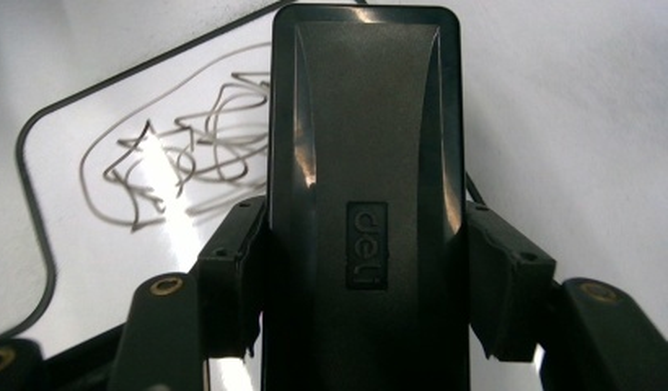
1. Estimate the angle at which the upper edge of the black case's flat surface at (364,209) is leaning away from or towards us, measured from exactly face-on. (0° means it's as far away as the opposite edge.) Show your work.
Normal (right, down, forward): x=0.02, y=-0.05, z=-1.00
Result: Away from us by 1°.
